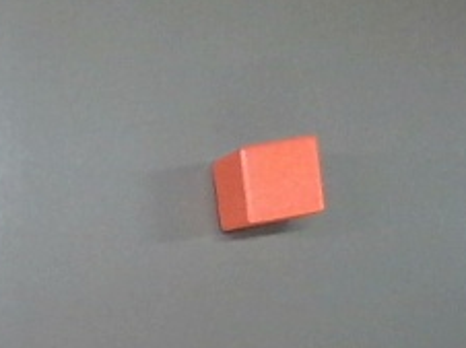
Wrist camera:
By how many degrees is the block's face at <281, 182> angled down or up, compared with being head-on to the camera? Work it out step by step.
Normal (right, down, forward): [0.29, -0.10, -0.95]
Result: 5° up

